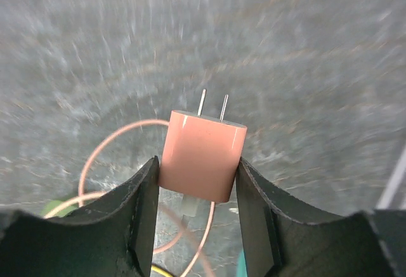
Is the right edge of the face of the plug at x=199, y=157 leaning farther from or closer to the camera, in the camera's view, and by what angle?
closer to the camera by 3°
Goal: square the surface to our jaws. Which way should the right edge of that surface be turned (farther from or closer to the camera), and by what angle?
turn it farther from the camera by 2°
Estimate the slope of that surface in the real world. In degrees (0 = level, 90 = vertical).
10°
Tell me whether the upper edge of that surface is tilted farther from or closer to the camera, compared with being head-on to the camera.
closer to the camera
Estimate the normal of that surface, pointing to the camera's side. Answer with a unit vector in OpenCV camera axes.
[-0.03, 0.11, -0.99]
